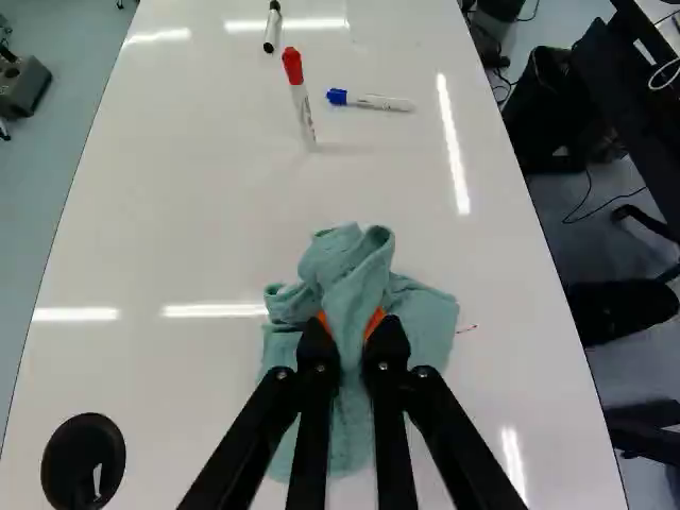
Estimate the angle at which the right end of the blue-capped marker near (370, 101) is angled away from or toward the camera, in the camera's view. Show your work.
Ends: right (414, 106); left (326, 96)
Axis, left to right (right, down, forward): x=0.99, y=0.14, z=-0.08
Result: Toward by 2 deg.
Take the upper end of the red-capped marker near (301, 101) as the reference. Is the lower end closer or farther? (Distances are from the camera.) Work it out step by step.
Ends: lower (311, 148); upper (288, 47)
Axis, upper to lower (right, down, forward): x=0.07, y=0.34, z=0.94
Result: Farther.
